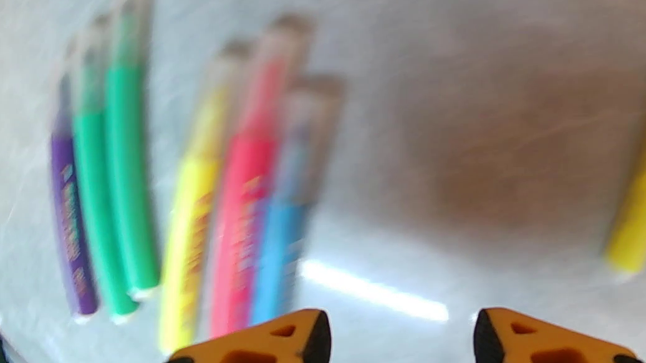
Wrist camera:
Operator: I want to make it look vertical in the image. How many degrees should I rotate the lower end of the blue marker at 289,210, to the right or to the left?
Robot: Turn it 11 degrees to the right
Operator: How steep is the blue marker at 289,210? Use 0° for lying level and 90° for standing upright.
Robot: 11 degrees
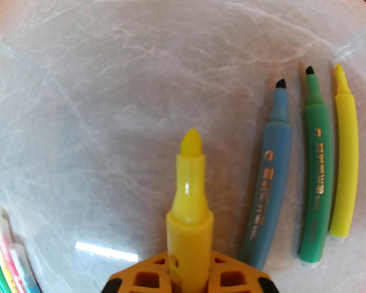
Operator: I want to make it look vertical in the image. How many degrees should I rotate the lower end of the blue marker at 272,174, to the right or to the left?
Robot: Turn it 10 degrees to the right
